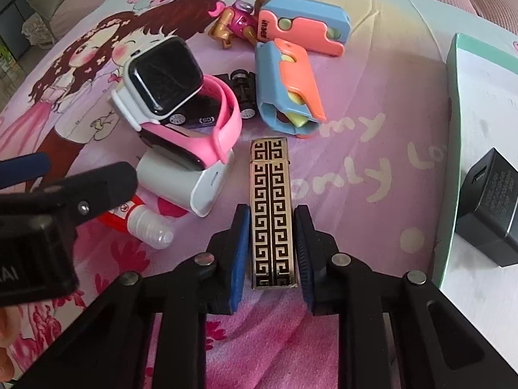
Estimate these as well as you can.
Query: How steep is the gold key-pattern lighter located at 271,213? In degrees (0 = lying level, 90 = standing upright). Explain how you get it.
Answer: Ends: upper 267,137; lower 275,288
Axis, lower to upper (right, down, forward): (-0.02, -0.92, 0.39)
Up: (-0.16, -0.36, -0.92)
Result: 1 deg
